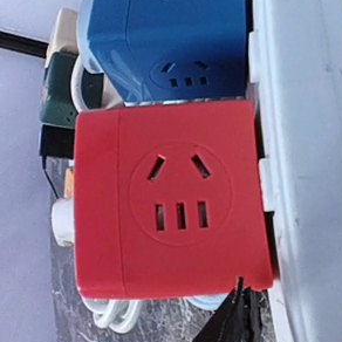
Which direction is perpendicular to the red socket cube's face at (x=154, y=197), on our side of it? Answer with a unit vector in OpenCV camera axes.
(-0.16, -0.24, -0.96)

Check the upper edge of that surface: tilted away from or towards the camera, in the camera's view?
away from the camera

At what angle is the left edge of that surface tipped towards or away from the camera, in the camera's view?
away from the camera by 12°

